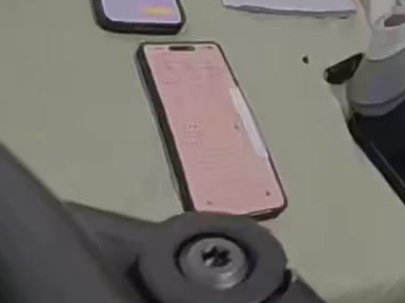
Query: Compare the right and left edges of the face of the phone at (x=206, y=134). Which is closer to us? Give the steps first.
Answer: Normal (right, down, forward): (0.42, -0.56, -0.72)
Result: Left.
